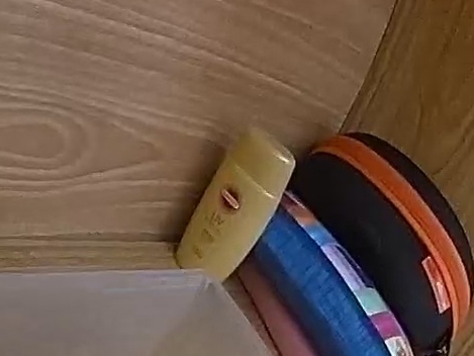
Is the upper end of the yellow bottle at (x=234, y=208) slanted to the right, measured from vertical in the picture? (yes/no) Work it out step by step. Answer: Ends: upper (x=270, y=136); lower (x=195, y=278)
Result: Yes
